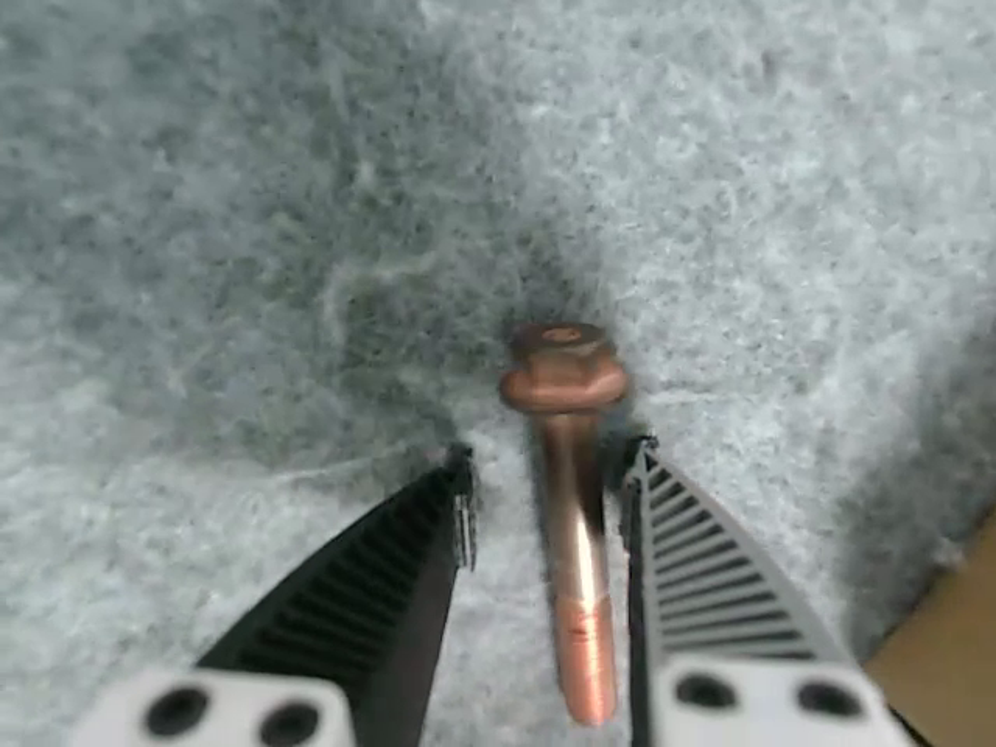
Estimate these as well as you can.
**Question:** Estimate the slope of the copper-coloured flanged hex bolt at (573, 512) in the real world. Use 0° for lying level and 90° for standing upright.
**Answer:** 8°

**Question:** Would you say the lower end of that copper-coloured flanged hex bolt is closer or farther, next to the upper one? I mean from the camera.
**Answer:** farther

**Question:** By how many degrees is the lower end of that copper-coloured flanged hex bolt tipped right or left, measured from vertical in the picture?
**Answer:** 5° right

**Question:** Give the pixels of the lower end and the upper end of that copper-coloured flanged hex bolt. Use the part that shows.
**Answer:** (592, 724) and (556, 323)

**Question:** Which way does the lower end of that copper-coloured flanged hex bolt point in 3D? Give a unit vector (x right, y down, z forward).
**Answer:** x=0.11, y=0.92, z=0.37

